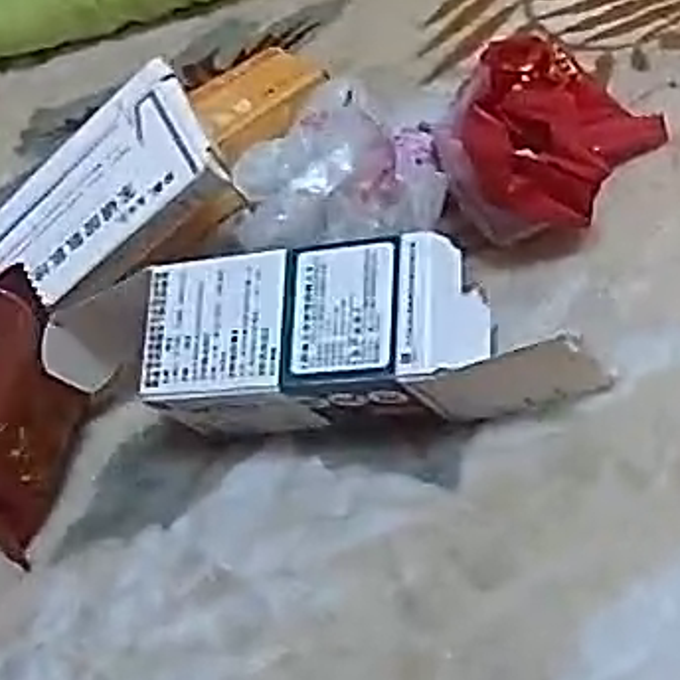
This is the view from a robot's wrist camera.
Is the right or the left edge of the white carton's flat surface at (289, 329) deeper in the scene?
left
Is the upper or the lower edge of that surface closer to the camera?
lower
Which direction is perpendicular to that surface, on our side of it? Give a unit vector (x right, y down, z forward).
[-0.42, -0.26, -0.87]
